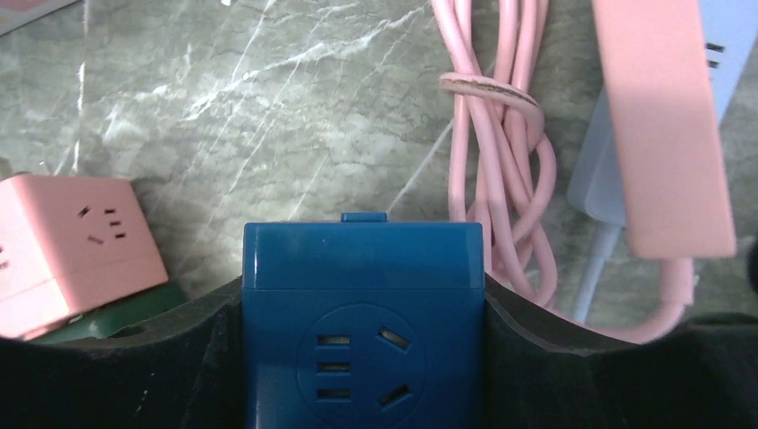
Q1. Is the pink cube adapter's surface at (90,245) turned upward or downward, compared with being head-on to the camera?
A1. up

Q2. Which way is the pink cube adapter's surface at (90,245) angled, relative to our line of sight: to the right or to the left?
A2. right

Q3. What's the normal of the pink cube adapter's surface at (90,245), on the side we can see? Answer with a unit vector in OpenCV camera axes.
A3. (0.92, -0.37, -0.13)

